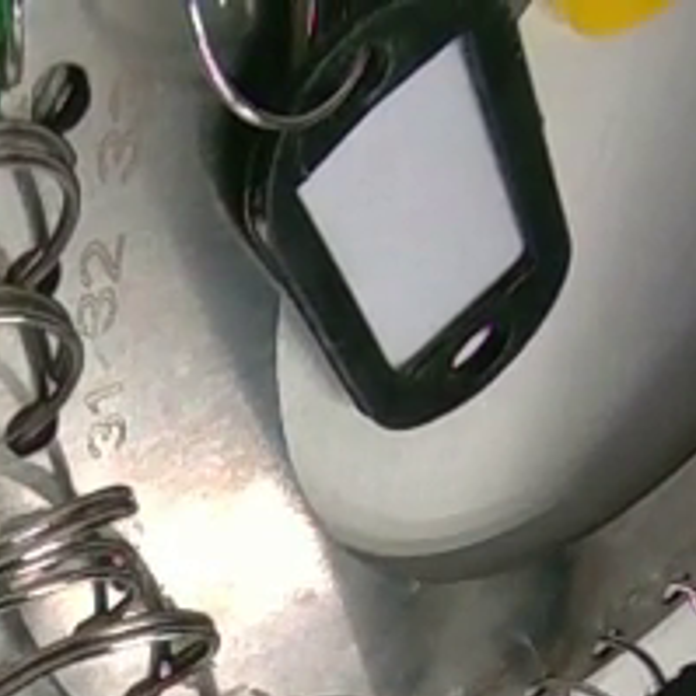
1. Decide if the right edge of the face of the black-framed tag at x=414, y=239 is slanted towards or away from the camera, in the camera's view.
away from the camera
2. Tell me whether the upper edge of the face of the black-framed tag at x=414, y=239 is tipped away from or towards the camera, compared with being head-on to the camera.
towards the camera
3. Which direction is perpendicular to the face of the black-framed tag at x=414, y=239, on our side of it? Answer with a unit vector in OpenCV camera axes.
[0.64, 0.51, -0.57]
